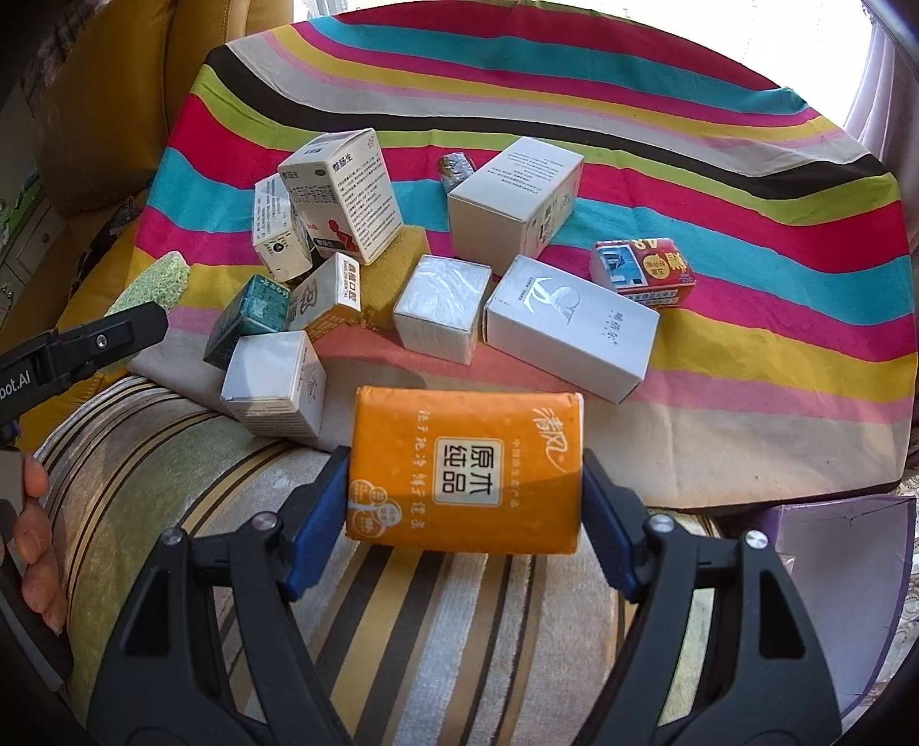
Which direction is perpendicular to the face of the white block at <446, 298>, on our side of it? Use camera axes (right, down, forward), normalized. (-0.02, -0.44, -0.90)
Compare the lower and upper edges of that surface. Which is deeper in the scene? Upper.
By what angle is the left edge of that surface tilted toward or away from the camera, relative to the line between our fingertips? 0 degrees.
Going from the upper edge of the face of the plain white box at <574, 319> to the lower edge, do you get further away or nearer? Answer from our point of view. Nearer.
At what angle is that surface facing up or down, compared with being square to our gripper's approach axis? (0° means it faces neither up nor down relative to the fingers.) Up by 40 degrees.
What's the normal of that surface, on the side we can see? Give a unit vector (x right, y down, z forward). (-0.06, -0.39, -0.92)
